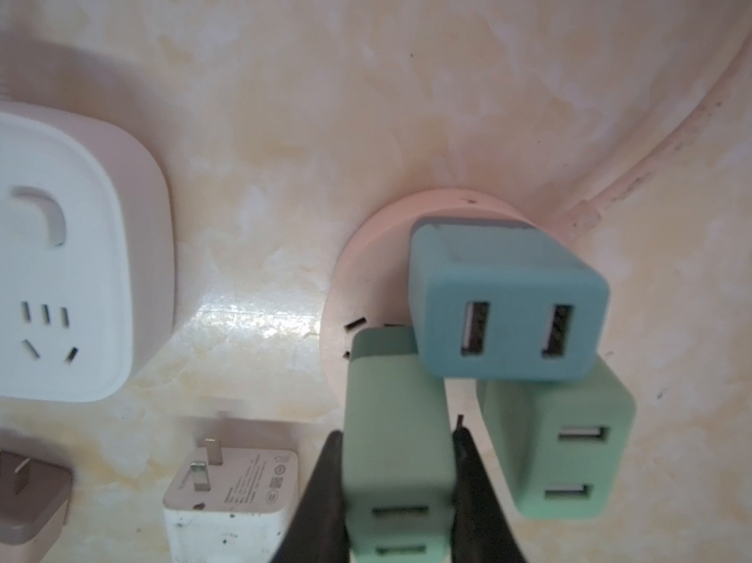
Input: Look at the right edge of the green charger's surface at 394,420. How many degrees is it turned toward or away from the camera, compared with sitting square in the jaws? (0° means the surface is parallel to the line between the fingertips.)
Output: toward the camera by 3 degrees
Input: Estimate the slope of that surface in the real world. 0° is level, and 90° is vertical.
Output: 75 degrees
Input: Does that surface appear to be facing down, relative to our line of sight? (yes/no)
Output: no
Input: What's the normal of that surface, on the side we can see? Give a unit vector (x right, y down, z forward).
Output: x=-0.09, y=-0.77, z=-0.63
